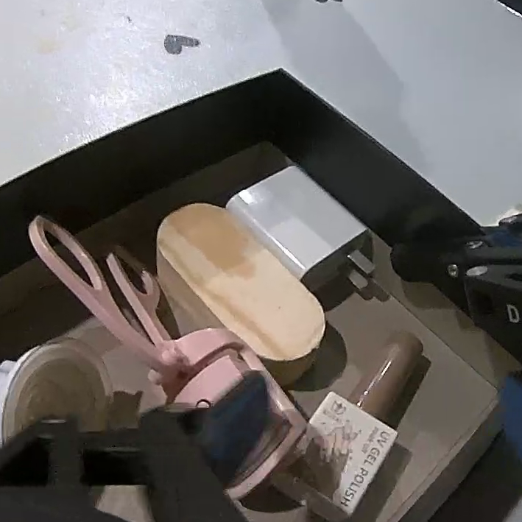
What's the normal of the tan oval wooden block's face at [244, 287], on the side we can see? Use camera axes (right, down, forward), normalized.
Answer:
(0.13, -0.60, -0.79)
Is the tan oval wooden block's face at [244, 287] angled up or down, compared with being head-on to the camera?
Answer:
up
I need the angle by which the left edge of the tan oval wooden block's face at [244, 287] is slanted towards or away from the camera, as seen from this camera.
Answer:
7 degrees towards
